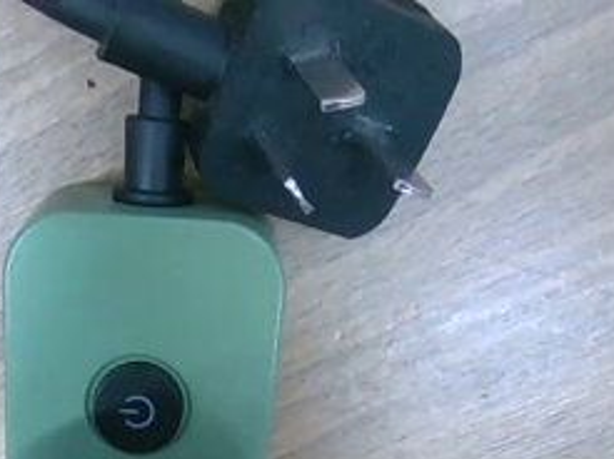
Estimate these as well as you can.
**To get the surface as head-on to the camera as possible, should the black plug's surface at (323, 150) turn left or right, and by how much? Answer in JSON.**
{"turn": "left", "degrees": 18}

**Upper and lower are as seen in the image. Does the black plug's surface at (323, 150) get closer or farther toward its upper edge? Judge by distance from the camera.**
Closer

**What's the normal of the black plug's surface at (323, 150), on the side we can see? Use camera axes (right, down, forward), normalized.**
(0.29, 0.35, -0.89)

